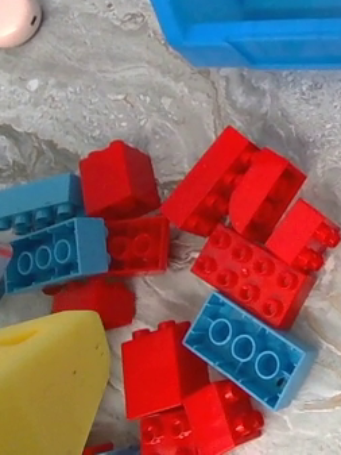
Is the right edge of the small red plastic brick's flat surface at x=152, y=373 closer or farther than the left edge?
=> closer
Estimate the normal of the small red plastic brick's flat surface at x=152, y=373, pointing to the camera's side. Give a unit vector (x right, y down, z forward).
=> x=-0.54, y=-0.21, z=-0.81
